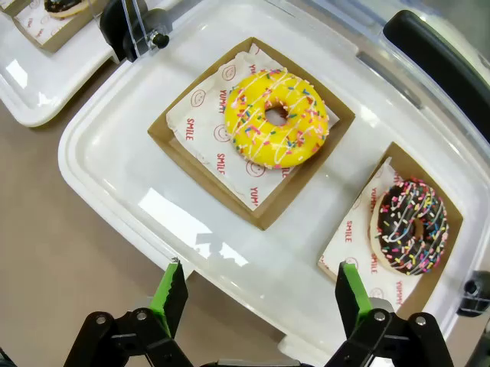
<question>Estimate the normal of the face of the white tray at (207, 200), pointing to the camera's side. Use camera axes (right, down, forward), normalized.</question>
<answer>x=0.12, y=-0.19, z=-0.97</answer>
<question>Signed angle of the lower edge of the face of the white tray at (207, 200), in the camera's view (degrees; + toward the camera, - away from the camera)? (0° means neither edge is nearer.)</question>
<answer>7</answer>
